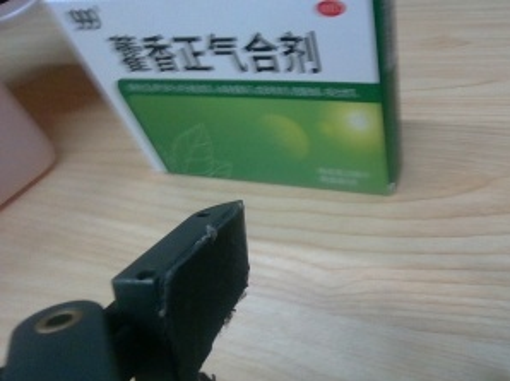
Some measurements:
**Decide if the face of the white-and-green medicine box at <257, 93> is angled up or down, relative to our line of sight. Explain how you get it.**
Normal (right, down, forward): x=-0.42, y=0.65, z=-0.63
Result: Down.

